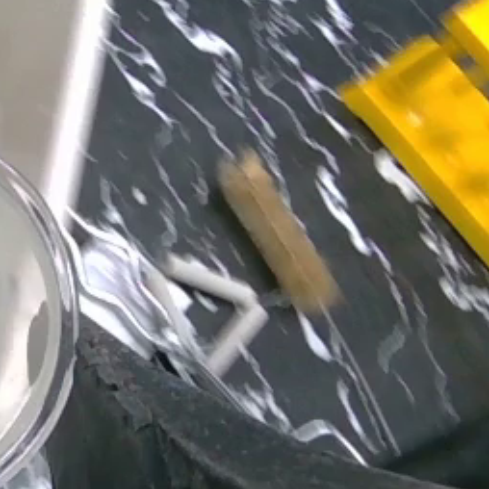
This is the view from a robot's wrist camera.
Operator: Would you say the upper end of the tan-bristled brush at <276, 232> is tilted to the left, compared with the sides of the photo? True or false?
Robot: true
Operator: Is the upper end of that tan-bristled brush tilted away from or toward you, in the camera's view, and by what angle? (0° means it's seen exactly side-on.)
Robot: toward by 3°
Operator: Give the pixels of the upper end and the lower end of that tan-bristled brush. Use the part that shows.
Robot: <230, 158> and <324, 308>
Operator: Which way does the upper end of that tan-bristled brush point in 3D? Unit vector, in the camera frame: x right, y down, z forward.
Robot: x=-0.49, y=-0.87, z=-0.04
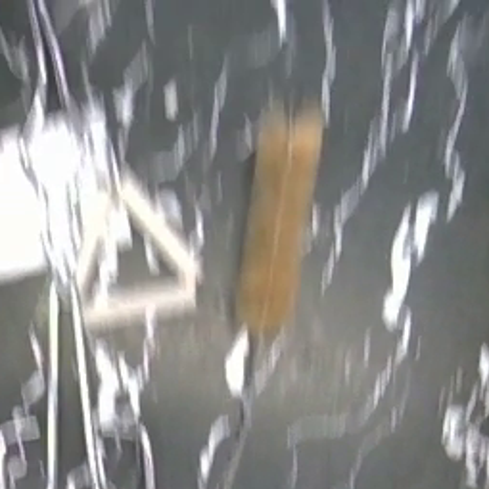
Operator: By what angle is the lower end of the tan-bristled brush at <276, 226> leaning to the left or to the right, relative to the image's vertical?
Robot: left by 6°
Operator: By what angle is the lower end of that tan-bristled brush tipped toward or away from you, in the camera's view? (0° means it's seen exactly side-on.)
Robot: toward by 8°
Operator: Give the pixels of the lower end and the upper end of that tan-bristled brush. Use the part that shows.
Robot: <264, 334> and <288, 110>
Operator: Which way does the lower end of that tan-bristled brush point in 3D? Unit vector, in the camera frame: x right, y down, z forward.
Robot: x=-0.06, y=0.99, z=-0.12
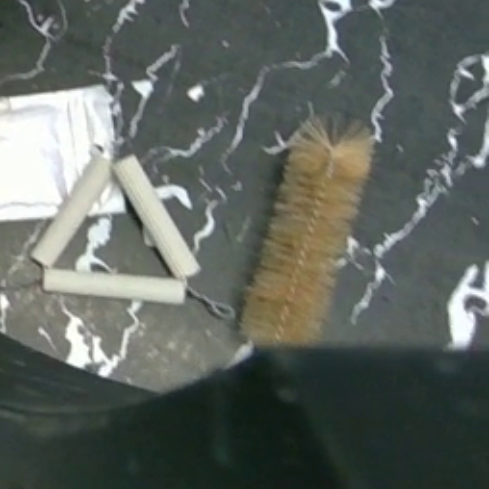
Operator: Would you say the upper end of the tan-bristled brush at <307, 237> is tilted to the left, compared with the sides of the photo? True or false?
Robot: false
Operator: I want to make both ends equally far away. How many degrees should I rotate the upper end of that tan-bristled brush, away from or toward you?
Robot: turn it toward me by 10°
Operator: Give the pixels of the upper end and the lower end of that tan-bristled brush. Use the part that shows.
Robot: <337, 123> and <277, 349>
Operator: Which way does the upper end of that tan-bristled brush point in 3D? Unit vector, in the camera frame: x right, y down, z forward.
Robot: x=0.25, y=-0.96, z=0.14
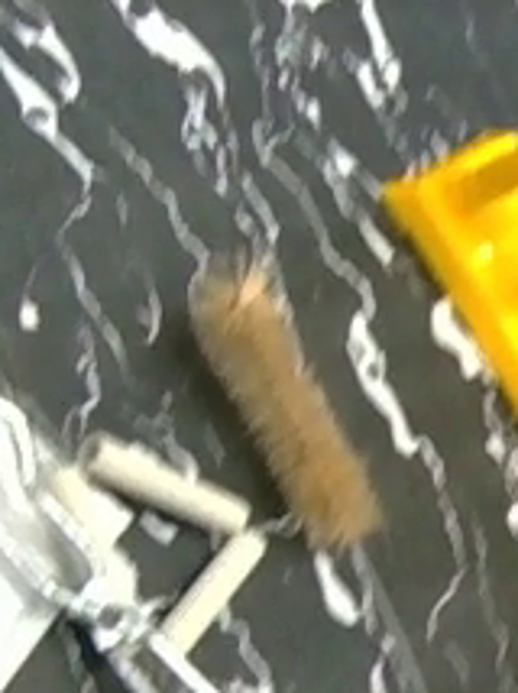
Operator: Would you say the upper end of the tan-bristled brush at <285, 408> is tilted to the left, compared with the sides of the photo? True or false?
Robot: true
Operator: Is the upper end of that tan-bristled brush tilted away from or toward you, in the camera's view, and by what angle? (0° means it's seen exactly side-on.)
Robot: toward by 4°
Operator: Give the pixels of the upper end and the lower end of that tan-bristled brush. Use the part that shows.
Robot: <217, 264> and <351, 545>
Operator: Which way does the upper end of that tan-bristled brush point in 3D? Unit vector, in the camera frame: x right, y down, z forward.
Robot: x=-0.39, y=-0.92, z=-0.03
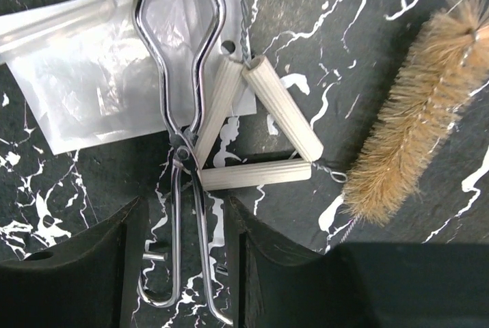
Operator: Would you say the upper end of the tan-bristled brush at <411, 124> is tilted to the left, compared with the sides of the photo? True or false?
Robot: false
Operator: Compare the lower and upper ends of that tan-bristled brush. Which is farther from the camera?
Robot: lower
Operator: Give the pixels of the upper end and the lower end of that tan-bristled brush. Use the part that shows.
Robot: <479, 0> and <361, 220>
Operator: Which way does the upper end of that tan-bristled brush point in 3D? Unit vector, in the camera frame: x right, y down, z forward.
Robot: x=0.18, y=-0.85, z=-0.50
